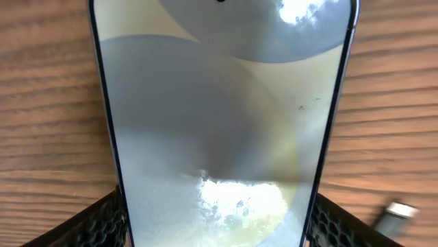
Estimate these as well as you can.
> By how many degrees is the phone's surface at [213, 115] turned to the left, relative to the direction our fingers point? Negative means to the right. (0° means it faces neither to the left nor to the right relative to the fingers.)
2
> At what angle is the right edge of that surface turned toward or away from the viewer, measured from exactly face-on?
toward the viewer by 4 degrees
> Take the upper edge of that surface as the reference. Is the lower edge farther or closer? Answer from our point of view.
farther
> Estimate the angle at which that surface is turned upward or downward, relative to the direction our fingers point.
upward by 6 degrees
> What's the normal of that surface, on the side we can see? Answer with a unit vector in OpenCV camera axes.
[-0.05, 0.35, -0.94]
